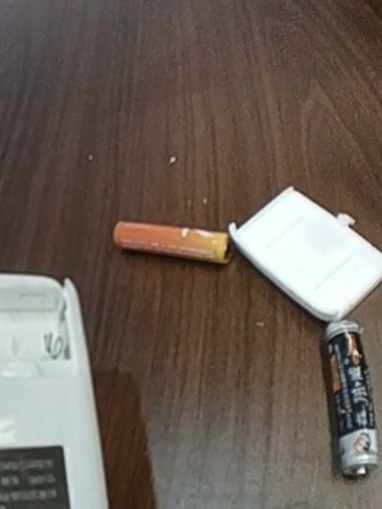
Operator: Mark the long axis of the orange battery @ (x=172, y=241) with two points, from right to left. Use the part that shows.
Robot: (x=231, y=250) and (x=114, y=233)
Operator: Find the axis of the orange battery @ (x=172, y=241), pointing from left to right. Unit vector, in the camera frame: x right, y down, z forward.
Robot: x=0.92, y=0.14, z=-0.36
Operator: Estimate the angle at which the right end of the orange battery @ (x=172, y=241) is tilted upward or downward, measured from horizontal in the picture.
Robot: 8 deg down
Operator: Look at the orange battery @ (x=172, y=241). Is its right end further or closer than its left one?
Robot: closer
